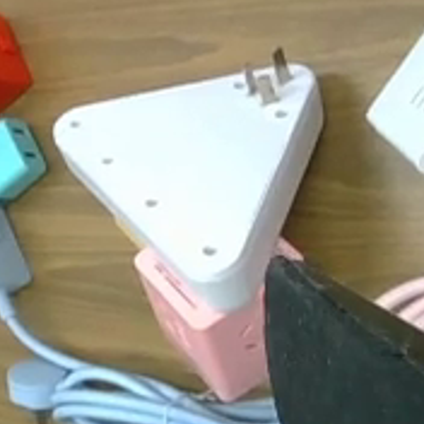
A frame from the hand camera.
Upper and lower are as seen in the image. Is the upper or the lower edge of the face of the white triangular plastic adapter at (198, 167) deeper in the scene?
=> upper
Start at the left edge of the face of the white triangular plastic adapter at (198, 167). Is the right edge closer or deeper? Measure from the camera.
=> closer
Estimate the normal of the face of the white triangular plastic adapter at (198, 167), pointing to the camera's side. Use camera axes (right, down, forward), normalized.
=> [-0.23, -0.68, -0.69]
